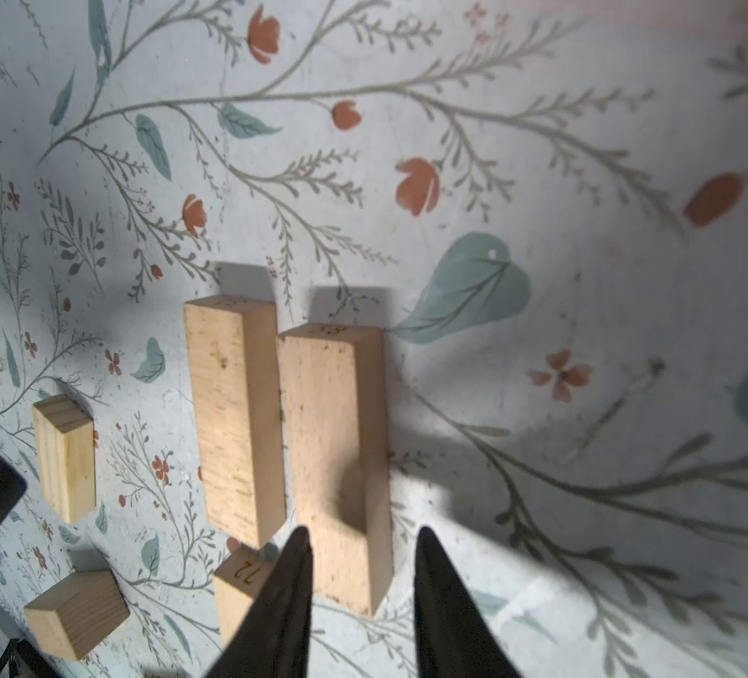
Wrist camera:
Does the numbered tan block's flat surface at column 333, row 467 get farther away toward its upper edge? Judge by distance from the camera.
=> No
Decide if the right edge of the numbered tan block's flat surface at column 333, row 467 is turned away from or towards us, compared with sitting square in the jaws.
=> Towards
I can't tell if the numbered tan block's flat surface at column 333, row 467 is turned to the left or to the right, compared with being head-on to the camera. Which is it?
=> Left
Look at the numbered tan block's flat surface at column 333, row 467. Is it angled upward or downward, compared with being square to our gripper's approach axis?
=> Up
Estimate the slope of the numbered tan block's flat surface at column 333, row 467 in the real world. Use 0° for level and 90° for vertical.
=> 0°
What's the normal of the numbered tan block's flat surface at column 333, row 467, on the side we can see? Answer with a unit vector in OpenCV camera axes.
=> [-0.47, 0.25, -0.85]
